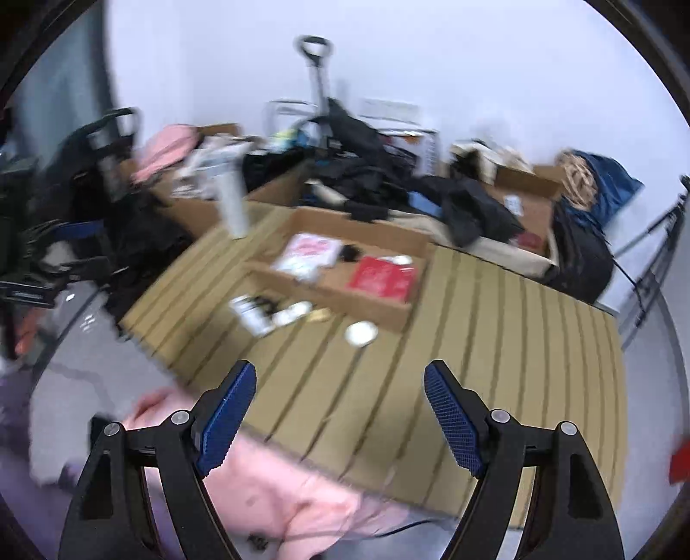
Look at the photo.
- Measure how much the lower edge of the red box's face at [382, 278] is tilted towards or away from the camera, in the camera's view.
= Towards the camera by 44°.
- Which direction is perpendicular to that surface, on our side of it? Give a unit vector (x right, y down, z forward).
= (-0.05, -0.69, -0.72)
